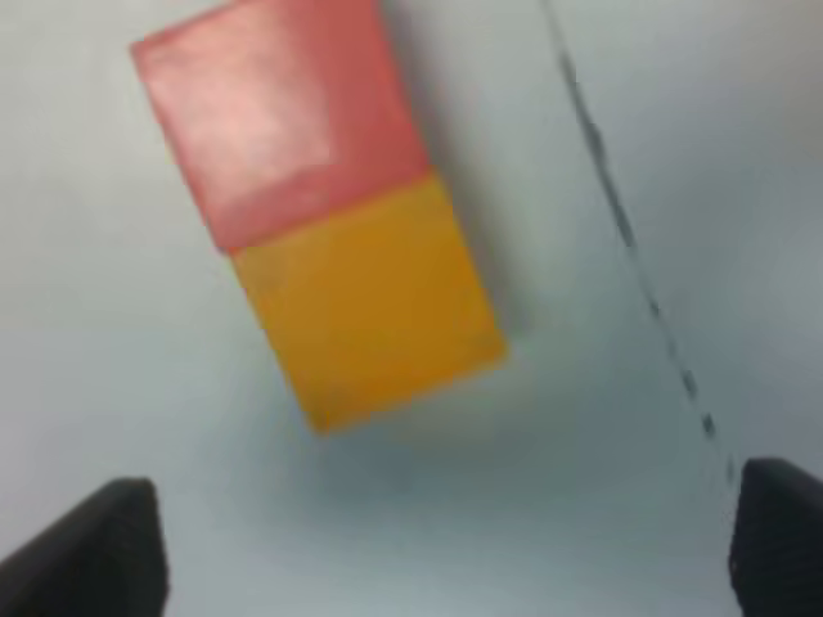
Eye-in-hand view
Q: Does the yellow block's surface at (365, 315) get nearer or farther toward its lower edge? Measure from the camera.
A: farther
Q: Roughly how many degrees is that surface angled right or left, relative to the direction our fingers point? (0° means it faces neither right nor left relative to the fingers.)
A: right by 4°
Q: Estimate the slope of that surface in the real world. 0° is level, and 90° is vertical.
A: 2°
